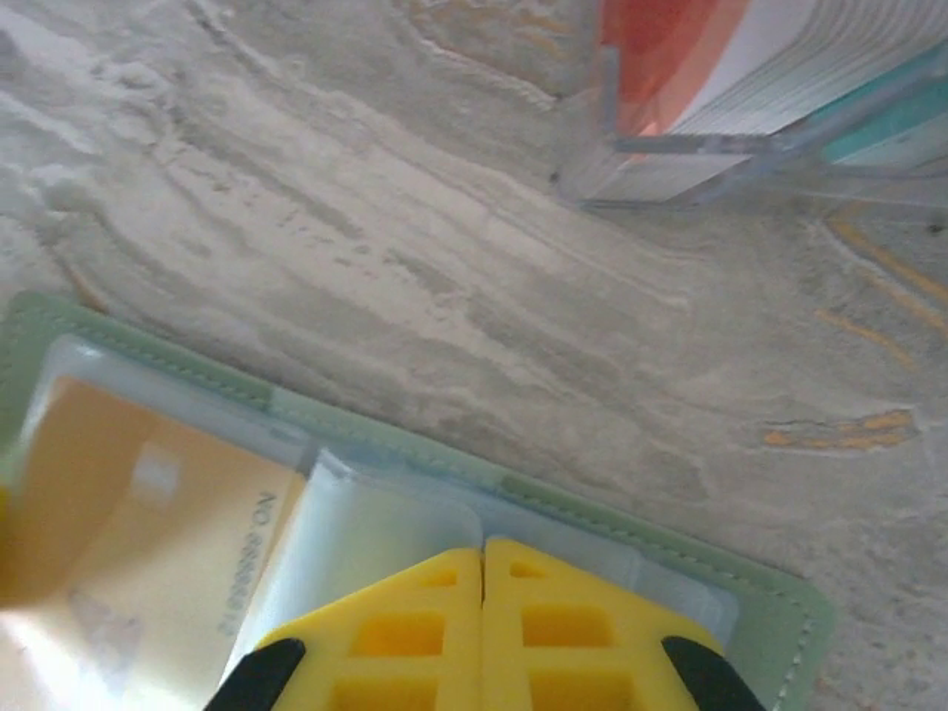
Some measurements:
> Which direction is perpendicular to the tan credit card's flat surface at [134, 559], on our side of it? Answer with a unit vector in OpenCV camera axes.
x=-0.21, y=-0.05, z=-0.98
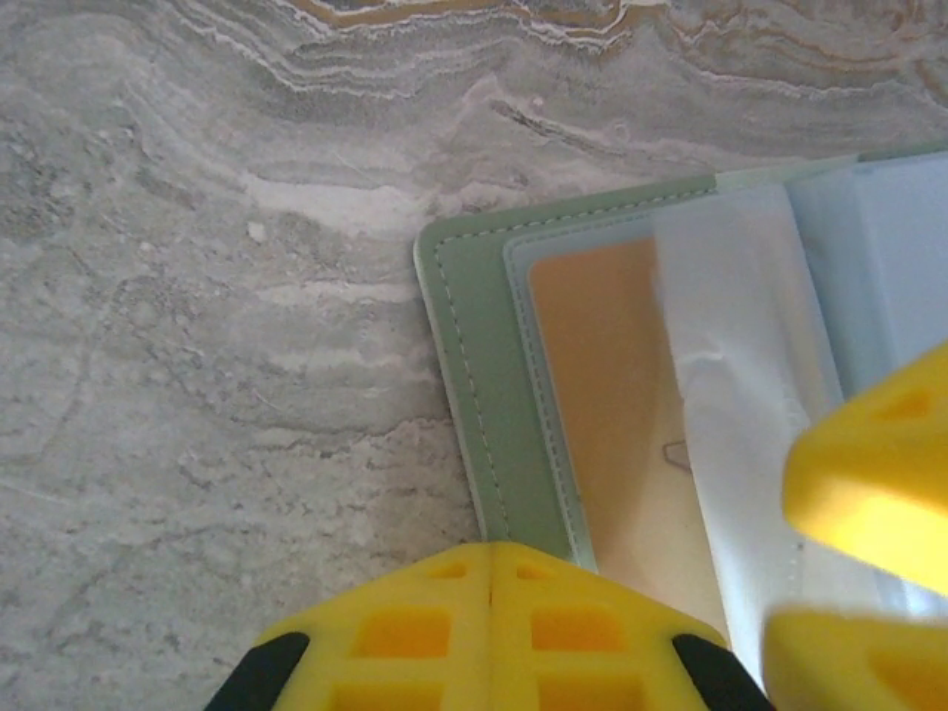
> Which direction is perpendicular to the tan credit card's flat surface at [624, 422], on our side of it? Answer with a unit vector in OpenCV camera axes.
x=0.30, y=-0.05, z=-0.95
